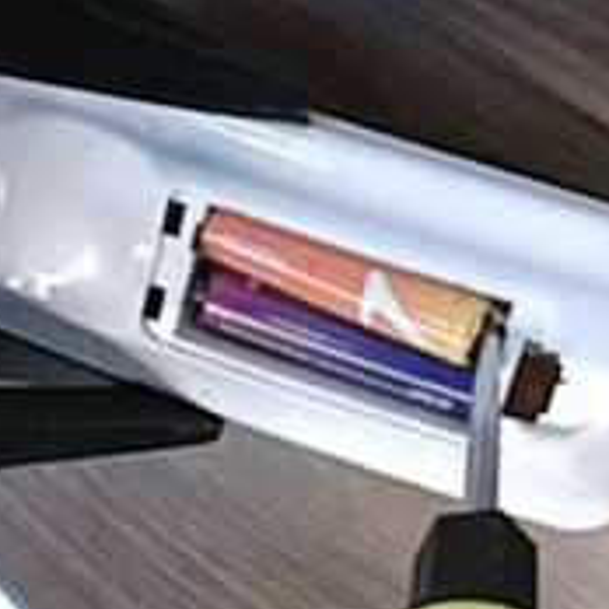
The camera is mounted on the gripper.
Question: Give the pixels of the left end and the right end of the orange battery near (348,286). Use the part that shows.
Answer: (201,229) and (496,339)

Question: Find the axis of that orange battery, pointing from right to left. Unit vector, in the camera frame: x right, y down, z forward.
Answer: (-0.93, -0.35, 0.14)

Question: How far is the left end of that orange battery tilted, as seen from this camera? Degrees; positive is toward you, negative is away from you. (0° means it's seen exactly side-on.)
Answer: -6

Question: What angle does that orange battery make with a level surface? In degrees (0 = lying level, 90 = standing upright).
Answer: 21 degrees

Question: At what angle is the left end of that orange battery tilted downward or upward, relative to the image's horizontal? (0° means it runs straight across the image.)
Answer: upward by 20 degrees

